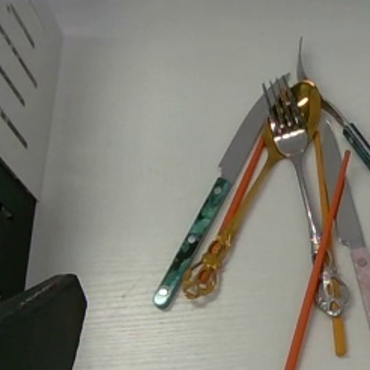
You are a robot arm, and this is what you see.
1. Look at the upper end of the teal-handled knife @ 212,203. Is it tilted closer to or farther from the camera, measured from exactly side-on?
farther
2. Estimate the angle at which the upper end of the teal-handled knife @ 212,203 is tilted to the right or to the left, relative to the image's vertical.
27 degrees right
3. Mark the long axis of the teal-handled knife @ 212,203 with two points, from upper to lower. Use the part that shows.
266,98 and 158,308
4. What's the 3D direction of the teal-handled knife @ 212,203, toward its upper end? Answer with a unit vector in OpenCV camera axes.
[0.44, -0.81, 0.39]
